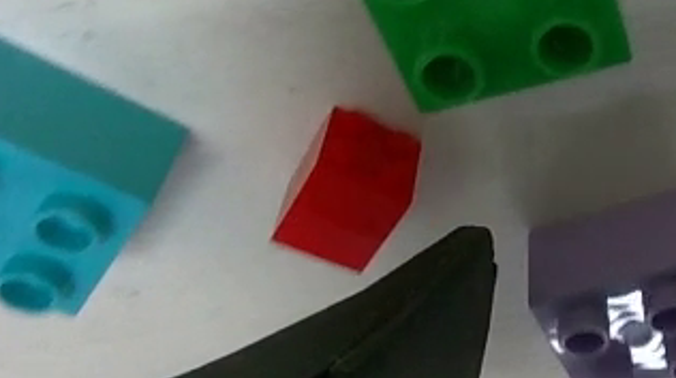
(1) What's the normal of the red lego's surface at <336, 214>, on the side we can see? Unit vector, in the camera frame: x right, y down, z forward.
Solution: (-0.16, 0.64, -0.75)
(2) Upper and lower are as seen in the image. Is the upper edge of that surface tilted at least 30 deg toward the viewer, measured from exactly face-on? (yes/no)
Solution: yes
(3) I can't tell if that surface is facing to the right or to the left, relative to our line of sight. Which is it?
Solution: to the left
